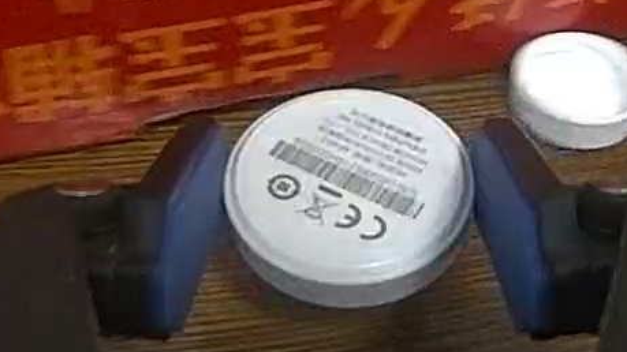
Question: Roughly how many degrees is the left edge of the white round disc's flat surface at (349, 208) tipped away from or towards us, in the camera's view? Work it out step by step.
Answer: Normal (right, down, forward): (-0.03, -0.59, -0.80)
Result: away by 1°

